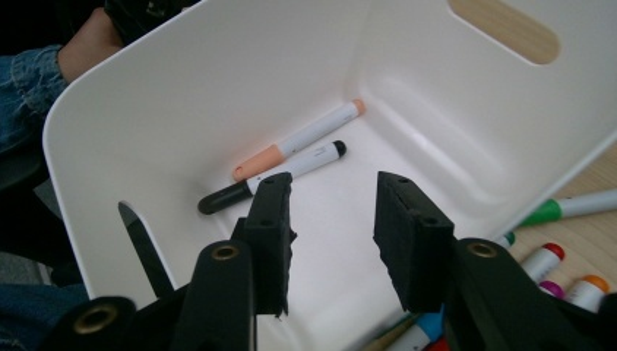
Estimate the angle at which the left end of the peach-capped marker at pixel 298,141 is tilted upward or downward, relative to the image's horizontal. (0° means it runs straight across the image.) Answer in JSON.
{"direction": "down", "degrees": 30}

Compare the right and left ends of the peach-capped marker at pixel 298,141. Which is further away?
Right.

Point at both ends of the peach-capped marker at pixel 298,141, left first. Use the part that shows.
233,177 and 363,103

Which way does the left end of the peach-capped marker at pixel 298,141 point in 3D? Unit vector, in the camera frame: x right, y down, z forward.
[-0.85, 0.50, -0.17]

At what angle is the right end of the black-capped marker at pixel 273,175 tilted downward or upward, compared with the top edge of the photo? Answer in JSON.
{"direction": "up", "degrees": 23}

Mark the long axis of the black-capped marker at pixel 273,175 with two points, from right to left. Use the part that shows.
344,145 and 198,207

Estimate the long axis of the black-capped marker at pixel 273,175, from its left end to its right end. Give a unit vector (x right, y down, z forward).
[0.91, -0.39, 0.13]

